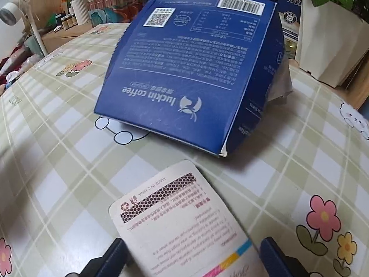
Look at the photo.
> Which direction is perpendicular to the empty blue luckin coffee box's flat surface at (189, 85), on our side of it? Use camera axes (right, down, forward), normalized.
[-0.26, -0.14, -0.95]
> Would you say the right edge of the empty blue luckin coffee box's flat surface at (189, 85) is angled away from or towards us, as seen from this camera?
towards
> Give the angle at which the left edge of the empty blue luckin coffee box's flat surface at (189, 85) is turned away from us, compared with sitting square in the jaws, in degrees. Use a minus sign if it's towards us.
12
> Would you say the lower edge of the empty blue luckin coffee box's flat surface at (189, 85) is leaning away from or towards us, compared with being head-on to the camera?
towards
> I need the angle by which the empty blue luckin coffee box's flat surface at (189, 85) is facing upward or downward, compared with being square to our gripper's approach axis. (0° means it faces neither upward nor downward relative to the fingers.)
7 degrees up
